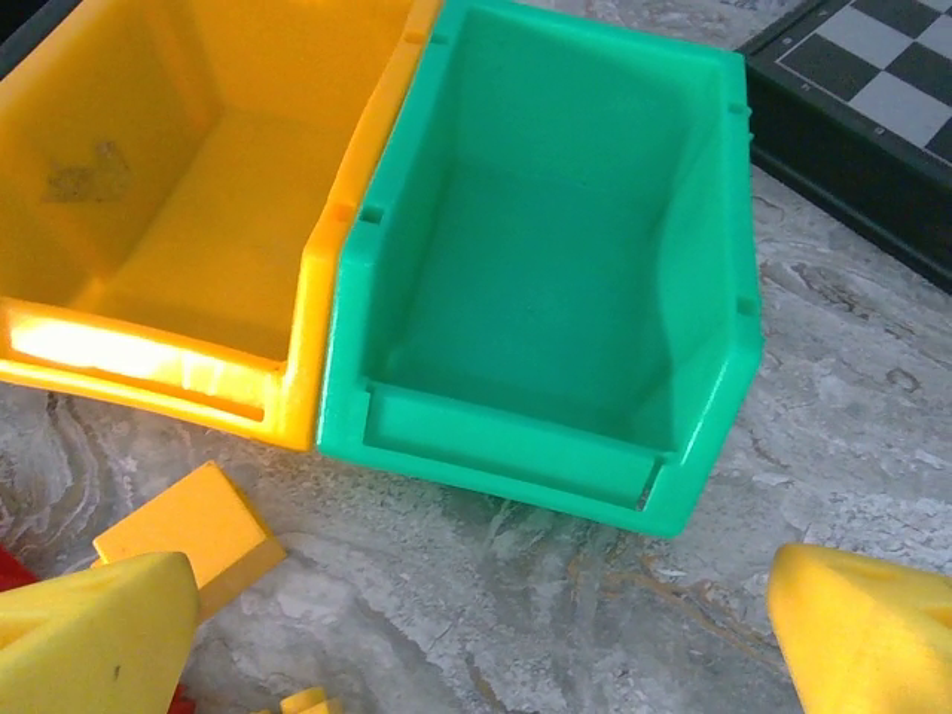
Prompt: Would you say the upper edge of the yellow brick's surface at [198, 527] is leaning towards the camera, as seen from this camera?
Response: No

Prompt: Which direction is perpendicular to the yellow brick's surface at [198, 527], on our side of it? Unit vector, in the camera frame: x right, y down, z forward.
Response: [0.13, -0.44, -0.89]

